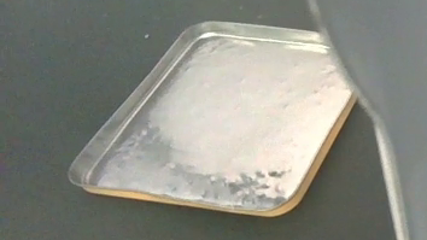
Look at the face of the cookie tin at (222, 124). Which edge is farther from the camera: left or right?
The left edge.
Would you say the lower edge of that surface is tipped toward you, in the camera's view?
Yes.
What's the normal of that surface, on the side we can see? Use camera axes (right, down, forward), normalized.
(-0.41, -0.68, -0.60)
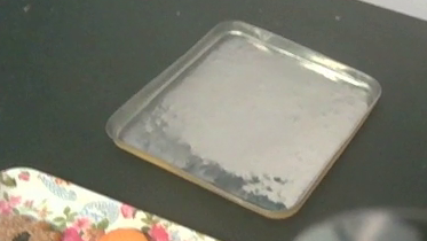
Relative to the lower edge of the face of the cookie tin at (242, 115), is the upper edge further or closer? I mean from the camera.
Further.
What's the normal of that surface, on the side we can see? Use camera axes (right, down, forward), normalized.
(-0.11, -0.71, -0.70)
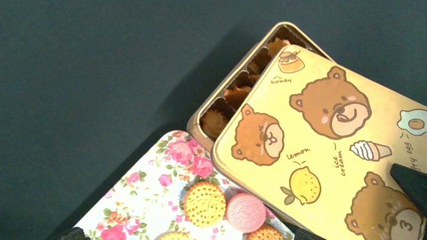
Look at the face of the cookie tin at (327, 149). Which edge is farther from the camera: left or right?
The right edge.
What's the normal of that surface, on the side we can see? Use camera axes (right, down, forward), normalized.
(0.10, -0.41, -0.91)
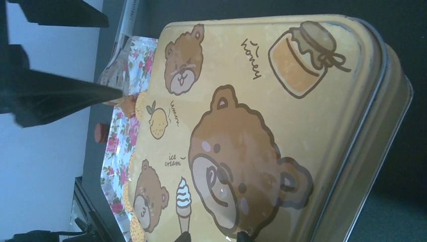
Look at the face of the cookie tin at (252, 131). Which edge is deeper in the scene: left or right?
The left edge.
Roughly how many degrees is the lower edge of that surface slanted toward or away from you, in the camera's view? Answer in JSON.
{"direction": "toward", "degrees": 5}
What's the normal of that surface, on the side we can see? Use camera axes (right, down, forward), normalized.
(-0.77, -0.10, -0.63)
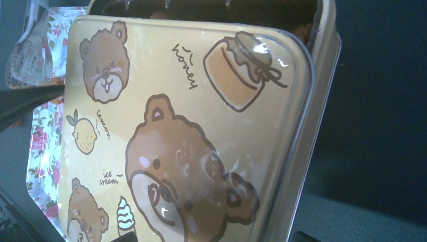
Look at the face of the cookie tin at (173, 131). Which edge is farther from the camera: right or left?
The left edge.
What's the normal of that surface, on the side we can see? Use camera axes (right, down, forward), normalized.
(-0.54, 0.03, -0.84)
